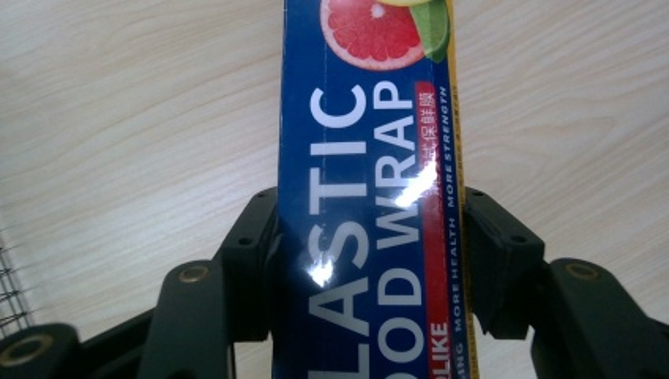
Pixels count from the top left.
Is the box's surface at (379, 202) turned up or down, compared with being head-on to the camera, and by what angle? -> up by 10°
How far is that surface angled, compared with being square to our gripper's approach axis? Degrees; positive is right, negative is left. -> -4
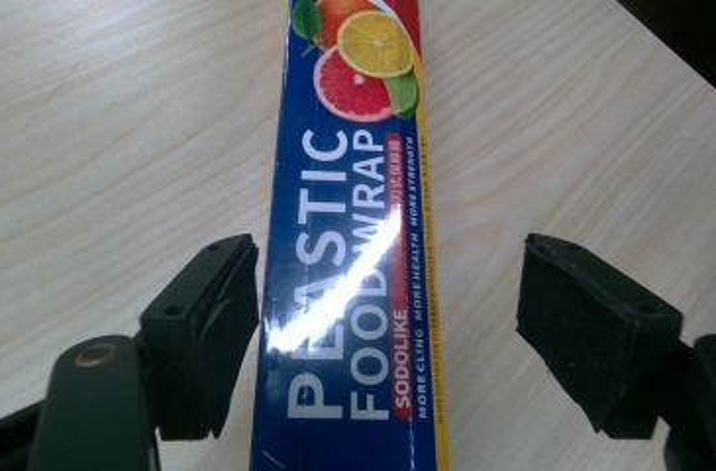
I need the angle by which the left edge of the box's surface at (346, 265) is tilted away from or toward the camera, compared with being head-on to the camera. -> toward the camera by 7°
